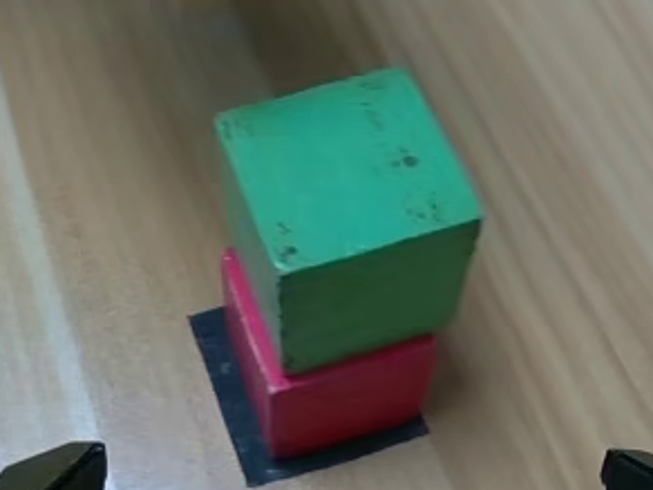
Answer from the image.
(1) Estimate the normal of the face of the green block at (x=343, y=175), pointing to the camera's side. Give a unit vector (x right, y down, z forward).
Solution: (-0.01, -0.61, -0.79)
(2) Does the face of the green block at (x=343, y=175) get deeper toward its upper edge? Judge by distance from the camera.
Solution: Yes
